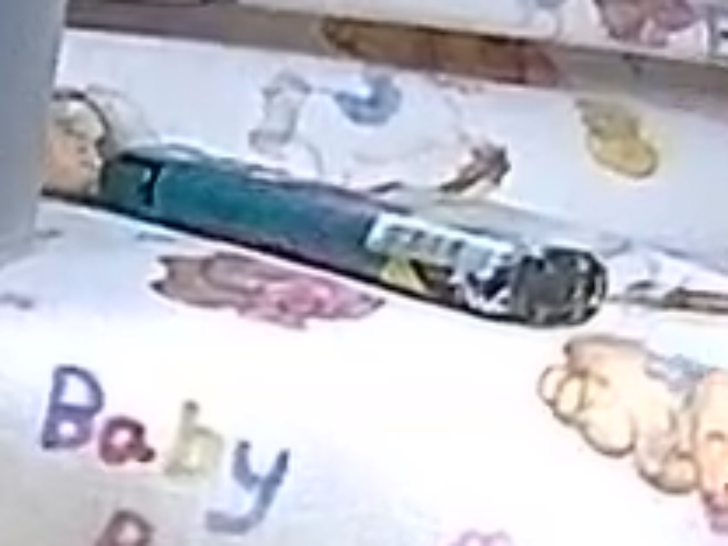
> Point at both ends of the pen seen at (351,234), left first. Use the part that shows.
(96,169) and (604,304)
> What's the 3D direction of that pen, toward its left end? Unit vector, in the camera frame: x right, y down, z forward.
(-0.79, -0.21, 0.57)
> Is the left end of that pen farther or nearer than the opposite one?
farther
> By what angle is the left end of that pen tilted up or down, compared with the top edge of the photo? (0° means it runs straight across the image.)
15 degrees up
